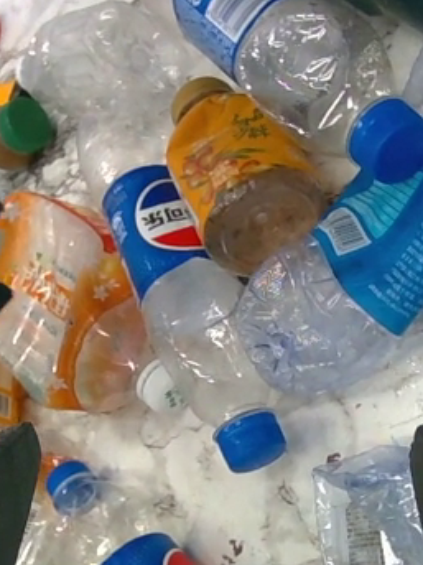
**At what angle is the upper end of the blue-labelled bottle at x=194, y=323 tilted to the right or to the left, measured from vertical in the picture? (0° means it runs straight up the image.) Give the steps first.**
Ends: upper x=127, y=172; lower x=258, y=468
Result: left by 24 deg

